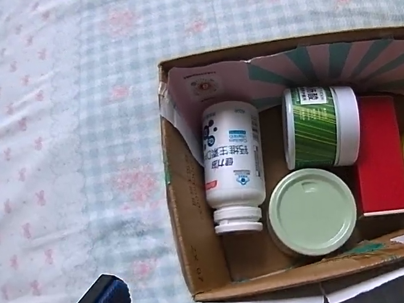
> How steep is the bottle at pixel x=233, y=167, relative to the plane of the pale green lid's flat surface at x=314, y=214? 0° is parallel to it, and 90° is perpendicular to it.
6 degrees.
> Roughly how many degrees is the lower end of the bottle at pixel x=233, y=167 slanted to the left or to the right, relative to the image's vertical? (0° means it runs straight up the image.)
3 degrees right.
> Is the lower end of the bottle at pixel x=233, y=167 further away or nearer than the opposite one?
Nearer.
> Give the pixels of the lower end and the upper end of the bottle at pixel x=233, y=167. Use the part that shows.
x=238, y=233 and x=230, y=101
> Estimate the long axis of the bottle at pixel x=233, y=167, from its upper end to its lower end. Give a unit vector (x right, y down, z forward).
x=0.03, y=0.97, z=-0.25
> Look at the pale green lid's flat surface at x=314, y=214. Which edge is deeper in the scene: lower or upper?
Upper.
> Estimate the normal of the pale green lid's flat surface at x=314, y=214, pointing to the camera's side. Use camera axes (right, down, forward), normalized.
x=-0.14, y=-0.35, z=-0.93
